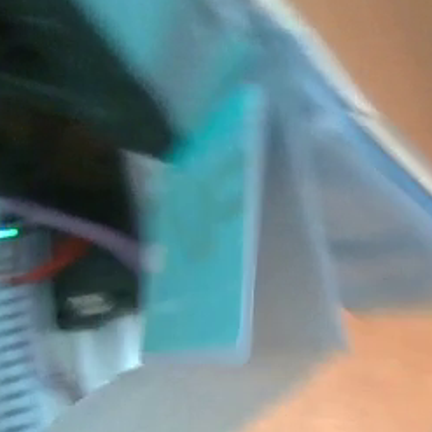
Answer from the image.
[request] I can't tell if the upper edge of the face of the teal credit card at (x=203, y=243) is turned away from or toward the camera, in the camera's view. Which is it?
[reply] away
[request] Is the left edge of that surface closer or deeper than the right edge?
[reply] deeper
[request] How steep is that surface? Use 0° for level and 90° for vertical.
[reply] 43°
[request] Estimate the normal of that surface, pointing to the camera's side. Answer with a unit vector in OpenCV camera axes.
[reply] (-0.95, -0.10, -0.31)
